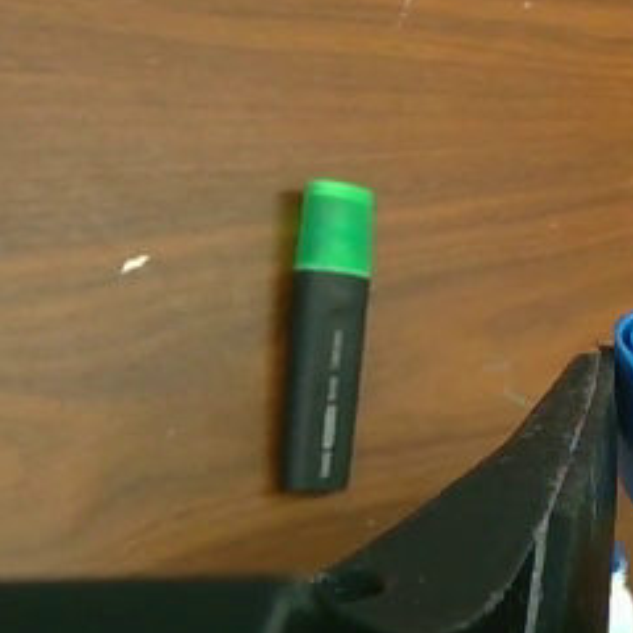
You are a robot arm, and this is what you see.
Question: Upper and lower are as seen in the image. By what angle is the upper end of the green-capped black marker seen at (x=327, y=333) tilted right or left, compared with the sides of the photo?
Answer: Right by 5°.

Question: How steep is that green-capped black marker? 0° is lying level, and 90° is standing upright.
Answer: 3°.

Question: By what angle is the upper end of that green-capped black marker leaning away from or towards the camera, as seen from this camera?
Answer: Away by 6°.

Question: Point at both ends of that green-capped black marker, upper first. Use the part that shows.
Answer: (x=340, y=181) and (x=313, y=491)

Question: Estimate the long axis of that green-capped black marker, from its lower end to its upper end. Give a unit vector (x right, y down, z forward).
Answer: x=0.07, y=-0.99, z=0.11

